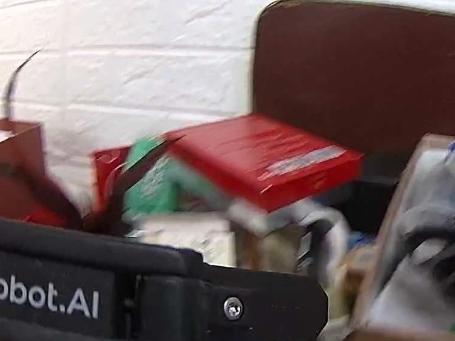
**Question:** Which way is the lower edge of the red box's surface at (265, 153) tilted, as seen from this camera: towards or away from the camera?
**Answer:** towards the camera

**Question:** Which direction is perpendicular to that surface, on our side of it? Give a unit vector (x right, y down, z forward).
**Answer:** x=-0.01, y=-0.91, z=-0.41

